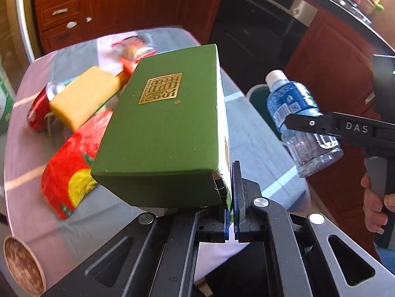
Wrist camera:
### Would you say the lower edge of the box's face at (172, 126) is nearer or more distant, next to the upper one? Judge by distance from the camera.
Nearer

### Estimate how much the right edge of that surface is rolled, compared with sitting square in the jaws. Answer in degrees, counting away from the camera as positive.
-5

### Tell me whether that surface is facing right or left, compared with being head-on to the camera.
Left

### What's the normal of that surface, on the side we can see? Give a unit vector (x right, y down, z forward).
[-0.22, -0.55, -0.81]

